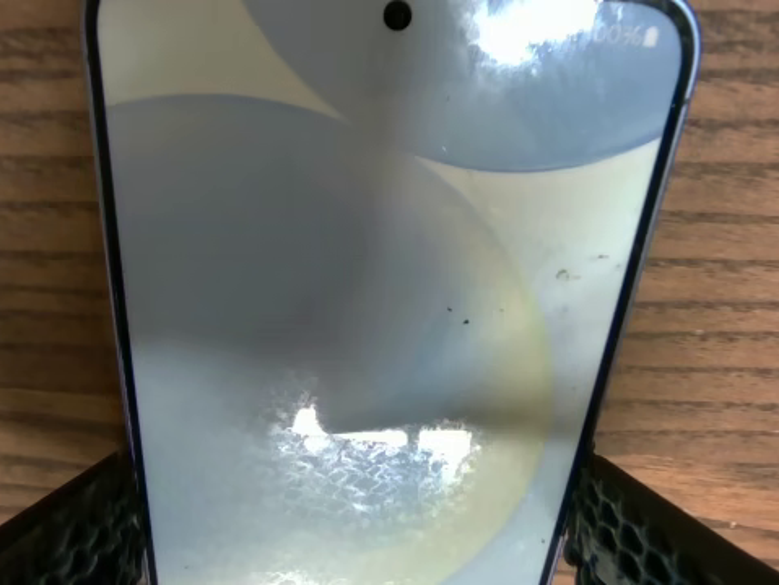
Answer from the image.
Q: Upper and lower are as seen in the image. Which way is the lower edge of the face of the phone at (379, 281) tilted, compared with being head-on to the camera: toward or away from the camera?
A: Away
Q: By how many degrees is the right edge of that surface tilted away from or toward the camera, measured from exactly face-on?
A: 2 deg away
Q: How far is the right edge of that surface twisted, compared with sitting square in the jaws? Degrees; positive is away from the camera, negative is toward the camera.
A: 1
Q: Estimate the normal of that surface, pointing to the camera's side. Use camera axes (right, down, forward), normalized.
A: (0.05, 0.40, -0.92)
